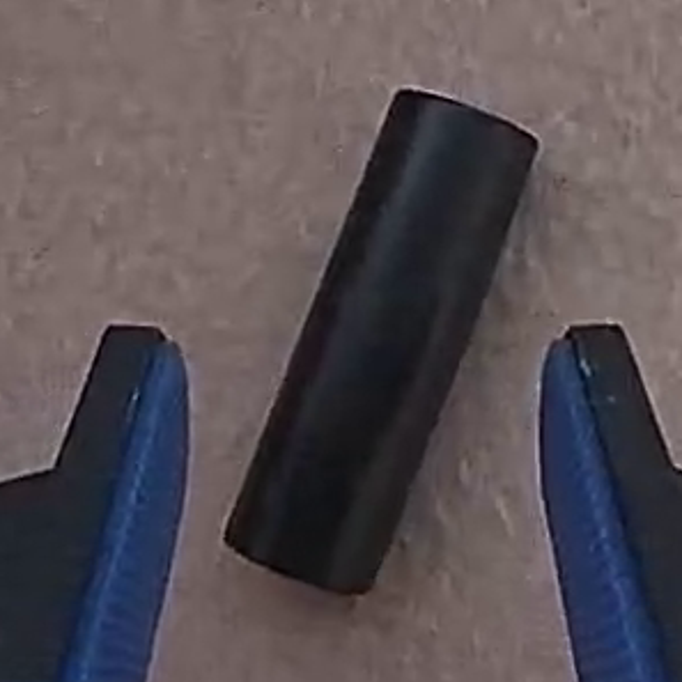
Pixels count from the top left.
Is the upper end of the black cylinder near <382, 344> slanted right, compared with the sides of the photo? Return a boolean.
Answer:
True
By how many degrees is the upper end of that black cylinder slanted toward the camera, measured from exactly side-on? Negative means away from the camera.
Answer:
4
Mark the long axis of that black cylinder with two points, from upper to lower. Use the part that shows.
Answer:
<472, 105> and <290, 581>
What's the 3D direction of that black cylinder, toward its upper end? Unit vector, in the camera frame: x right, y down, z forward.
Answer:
(0.35, -0.93, -0.08)
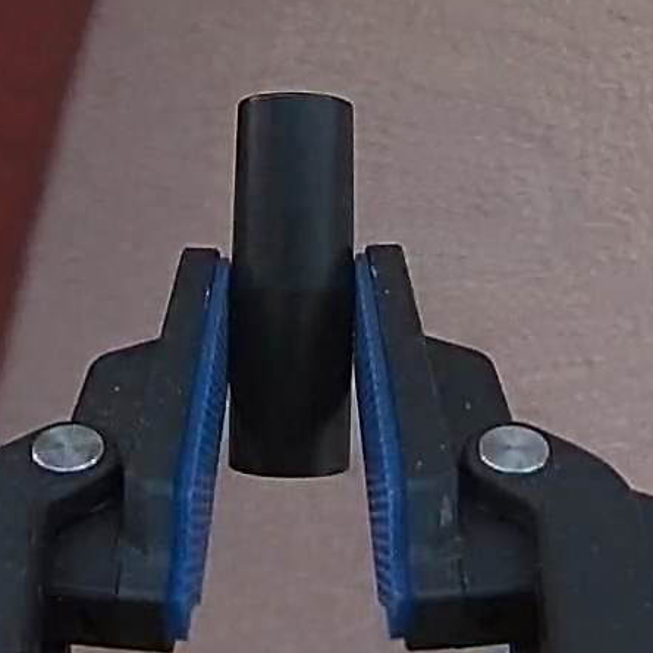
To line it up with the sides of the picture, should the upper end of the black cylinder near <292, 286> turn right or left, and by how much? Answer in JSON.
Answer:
{"turn": "none", "degrees": 0}
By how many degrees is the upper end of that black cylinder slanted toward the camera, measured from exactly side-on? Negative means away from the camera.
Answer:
4
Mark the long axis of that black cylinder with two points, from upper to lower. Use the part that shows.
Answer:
<292, 94> and <293, 477>
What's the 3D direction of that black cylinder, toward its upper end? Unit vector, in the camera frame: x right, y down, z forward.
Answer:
(0.00, -0.99, -0.11)
